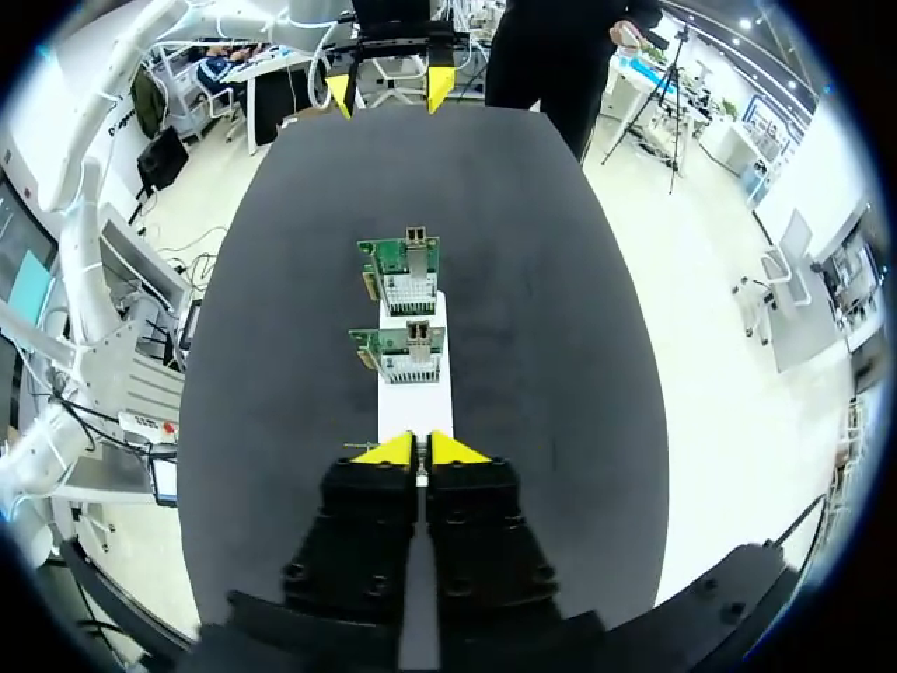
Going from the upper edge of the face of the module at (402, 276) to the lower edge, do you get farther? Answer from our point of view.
yes

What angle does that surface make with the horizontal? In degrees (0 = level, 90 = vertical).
87°

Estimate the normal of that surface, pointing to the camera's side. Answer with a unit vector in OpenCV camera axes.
(0.04, 0.91, -0.40)

